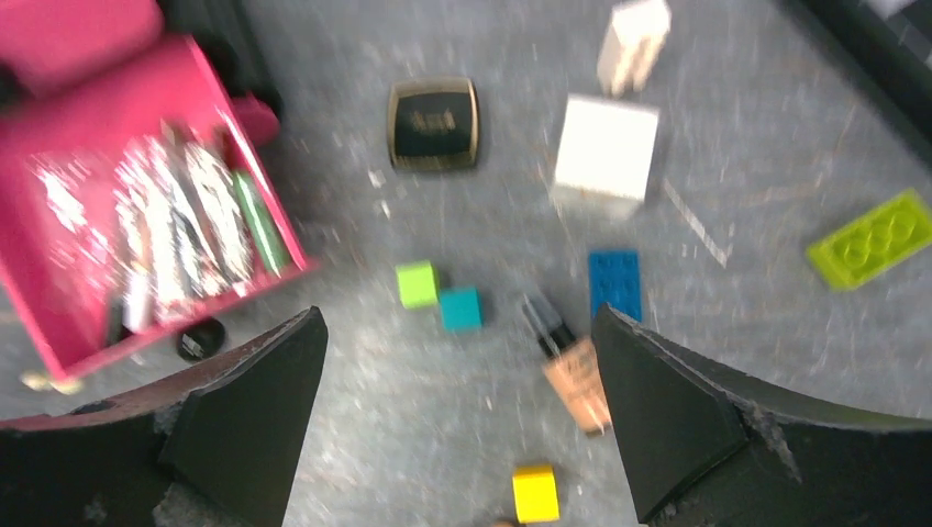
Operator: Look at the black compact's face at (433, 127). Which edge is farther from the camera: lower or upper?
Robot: The upper edge
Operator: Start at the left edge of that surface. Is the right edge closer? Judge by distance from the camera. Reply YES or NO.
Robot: YES
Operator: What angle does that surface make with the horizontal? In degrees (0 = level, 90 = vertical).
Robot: 0°
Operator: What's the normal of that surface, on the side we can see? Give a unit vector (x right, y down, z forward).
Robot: (-0.11, -0.16, -0.98)
